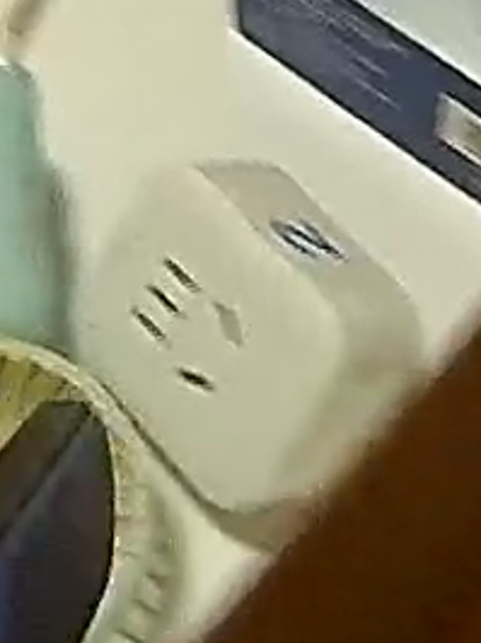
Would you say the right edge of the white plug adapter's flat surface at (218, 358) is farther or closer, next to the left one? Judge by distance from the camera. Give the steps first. Normal (right, down, forward): (-0.60, 0.07, -0.80)
Result: closer
